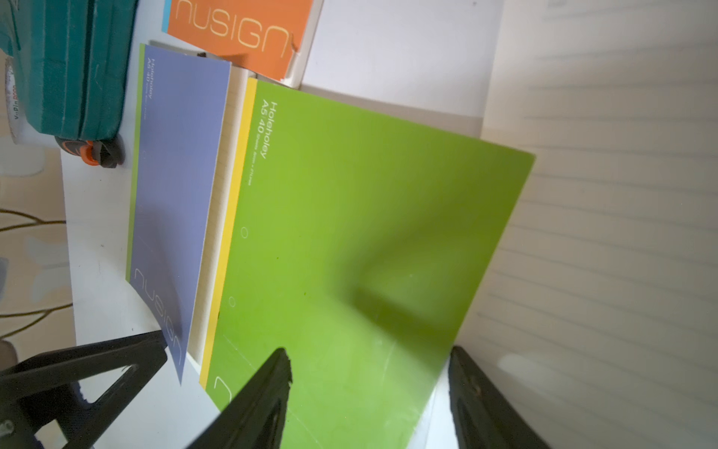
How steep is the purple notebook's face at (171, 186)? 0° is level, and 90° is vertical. 4°.
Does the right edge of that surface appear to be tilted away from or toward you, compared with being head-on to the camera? Toward.
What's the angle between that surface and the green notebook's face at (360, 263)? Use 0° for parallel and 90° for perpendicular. 5°.
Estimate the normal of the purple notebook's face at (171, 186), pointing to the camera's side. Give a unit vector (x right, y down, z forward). (-0.53, 0.06, -0.85)
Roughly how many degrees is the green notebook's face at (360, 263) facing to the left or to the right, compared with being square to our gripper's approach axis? Left by 29°.
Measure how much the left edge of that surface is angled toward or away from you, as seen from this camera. Away by 29°.
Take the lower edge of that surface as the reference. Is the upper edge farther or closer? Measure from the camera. Closer.
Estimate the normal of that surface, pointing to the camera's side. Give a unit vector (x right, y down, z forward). (-0.47, 0.10, -0.88)
